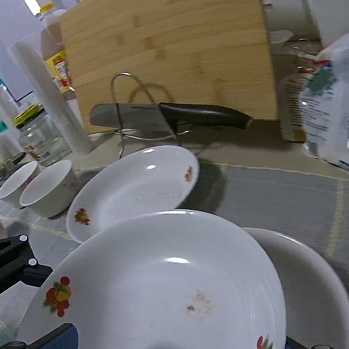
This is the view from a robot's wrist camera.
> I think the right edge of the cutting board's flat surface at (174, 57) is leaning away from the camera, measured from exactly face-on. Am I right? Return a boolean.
false
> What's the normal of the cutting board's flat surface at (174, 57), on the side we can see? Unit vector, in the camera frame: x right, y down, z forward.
(-0.56, 0.33, -0.76)
